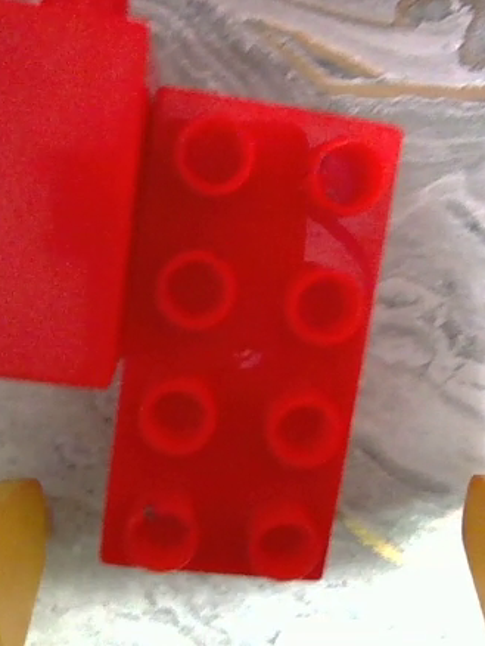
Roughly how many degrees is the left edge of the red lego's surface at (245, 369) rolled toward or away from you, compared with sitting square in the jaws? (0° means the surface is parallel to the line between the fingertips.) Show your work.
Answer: Normal (right, down, forward): [0.03, 0.23, -0.97]
Line between the fingertips: [1.00, 0.00, -0.02]
Result: 3° toward
